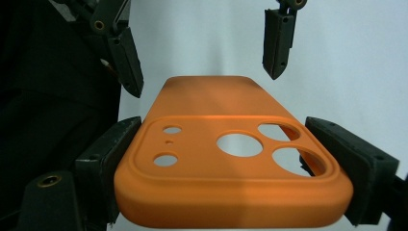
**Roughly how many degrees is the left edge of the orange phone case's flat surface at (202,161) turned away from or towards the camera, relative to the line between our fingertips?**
0 degrees

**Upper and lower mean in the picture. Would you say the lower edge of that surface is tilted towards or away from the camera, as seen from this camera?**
towards

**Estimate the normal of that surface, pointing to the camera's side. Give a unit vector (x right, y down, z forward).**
[0.01, -0.86, -0.51]

